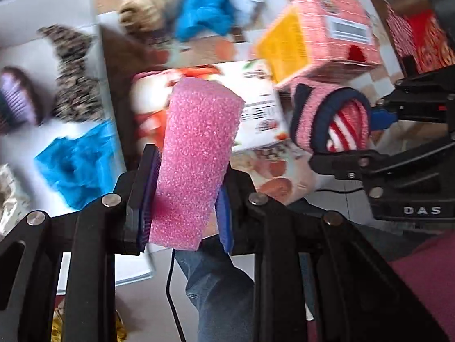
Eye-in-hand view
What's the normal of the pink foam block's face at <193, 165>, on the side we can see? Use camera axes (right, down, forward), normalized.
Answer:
(0.17, 0.47, -0.87)
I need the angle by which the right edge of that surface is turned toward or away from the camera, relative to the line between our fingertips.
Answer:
0 degrees
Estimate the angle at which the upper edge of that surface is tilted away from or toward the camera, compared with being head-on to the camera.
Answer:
27 degrees toward
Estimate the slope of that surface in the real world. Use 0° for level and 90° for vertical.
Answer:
27 degrees
